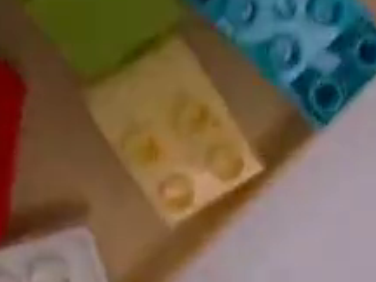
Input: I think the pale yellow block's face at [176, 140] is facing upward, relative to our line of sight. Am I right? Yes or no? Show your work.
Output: Normal (right, down, forward): [0.02, 0.26, -0.97]
Result: no
